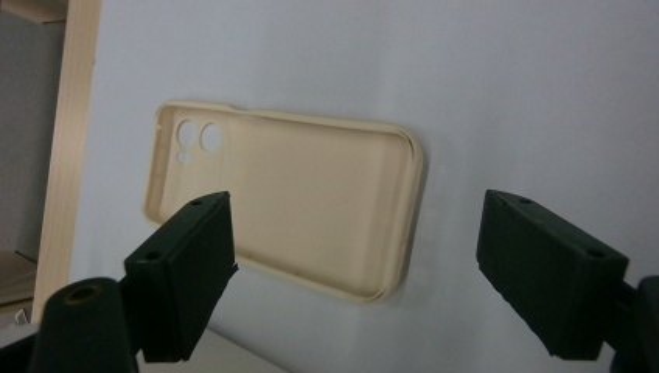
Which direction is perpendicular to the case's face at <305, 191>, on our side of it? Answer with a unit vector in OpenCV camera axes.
[-0.44, -0.04, -0.90]
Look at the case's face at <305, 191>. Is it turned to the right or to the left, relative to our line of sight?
Left
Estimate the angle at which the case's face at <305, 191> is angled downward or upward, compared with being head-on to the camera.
1 degree up
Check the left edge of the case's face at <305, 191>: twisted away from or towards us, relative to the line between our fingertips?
Away
